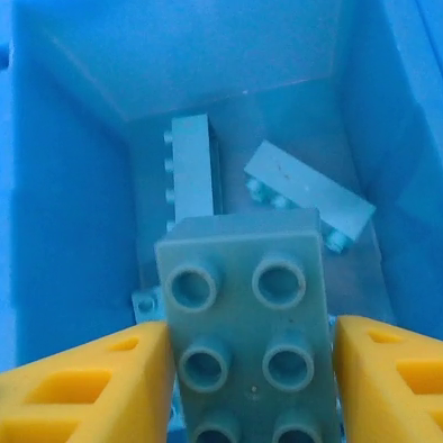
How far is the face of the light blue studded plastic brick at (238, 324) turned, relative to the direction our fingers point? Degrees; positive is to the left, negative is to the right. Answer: 5
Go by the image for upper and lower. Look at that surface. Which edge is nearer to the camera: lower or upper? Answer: Upper.
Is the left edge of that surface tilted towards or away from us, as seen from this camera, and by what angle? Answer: 6° away.
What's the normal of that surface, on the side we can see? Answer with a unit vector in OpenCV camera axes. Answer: (-0.14, 0.27, -0.95)
